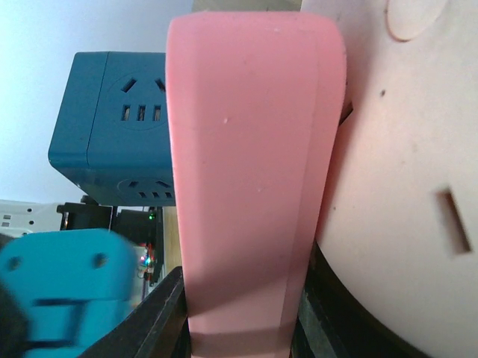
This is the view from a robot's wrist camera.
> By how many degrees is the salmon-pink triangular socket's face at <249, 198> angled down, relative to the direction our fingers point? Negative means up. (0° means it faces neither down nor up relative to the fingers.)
2
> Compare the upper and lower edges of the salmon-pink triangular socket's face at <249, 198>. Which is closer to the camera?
the upper edge
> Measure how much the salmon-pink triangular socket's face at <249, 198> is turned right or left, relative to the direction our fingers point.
0 degrees
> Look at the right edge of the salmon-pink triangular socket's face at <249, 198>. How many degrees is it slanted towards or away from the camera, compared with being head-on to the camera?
2 degrees away from the camera
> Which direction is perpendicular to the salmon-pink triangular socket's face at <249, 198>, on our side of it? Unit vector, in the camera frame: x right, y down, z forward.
(0.00, 0.47, -0.88)
